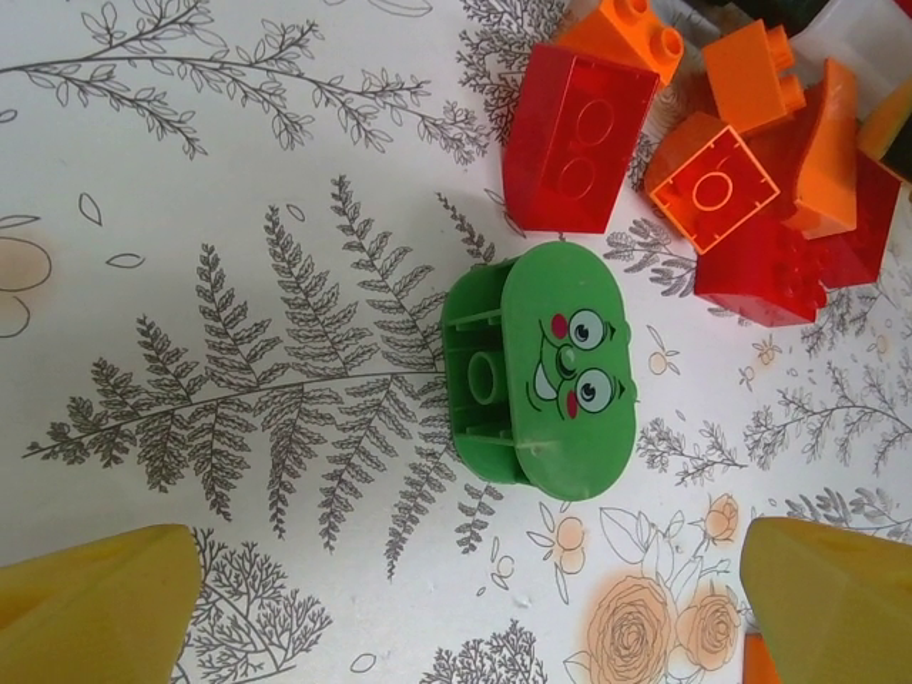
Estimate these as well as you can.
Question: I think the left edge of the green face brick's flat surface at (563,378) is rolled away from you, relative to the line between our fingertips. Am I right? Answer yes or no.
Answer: No.

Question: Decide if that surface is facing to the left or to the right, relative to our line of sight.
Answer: To the right.

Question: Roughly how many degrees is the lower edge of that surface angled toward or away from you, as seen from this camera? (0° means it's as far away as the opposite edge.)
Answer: 3 deg toward me.

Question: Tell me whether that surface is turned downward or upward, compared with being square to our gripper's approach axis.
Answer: Upward.

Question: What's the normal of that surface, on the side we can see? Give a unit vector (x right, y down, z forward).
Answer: x=0.47, y=-0.09, z=-0.88

